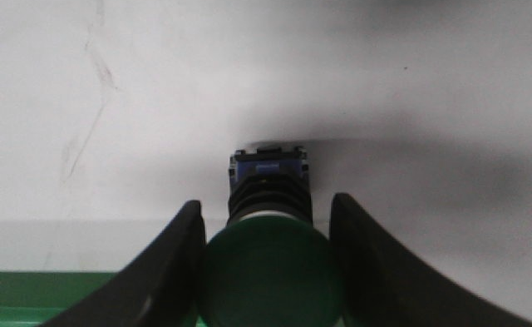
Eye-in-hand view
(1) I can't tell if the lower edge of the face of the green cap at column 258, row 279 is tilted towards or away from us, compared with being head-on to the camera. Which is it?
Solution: Away from us
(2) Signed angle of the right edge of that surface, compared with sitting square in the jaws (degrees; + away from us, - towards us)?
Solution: 3
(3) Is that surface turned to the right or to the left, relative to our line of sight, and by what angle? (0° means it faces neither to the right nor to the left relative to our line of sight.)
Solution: 2 degrees to the right
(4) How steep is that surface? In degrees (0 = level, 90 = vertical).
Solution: 13 degrees
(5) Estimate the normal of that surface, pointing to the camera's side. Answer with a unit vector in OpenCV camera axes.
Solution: x=0.05, y=0.08, z=-1.00
